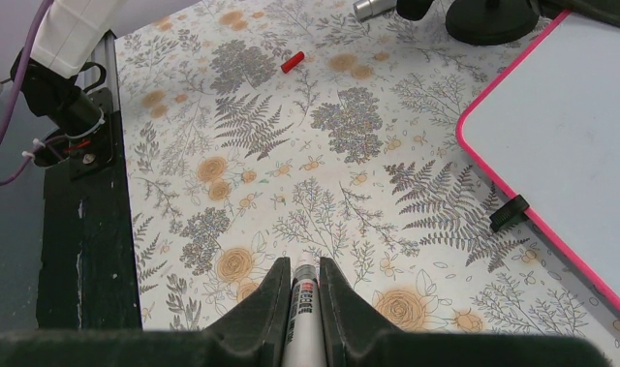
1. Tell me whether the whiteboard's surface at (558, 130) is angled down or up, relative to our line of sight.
up
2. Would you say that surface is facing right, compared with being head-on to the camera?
no
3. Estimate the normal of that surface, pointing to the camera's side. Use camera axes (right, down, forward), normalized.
[-0.74, -0.28, -0.61]
